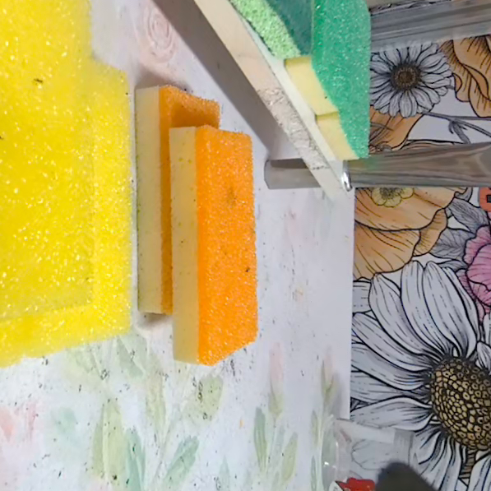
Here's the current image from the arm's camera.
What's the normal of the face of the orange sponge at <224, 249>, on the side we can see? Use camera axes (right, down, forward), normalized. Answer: x=0.93, y=0.01, z=-0.38
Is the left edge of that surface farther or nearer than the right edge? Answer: Nearer
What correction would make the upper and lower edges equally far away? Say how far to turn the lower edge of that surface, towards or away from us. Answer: Turn it 2 deg towards us
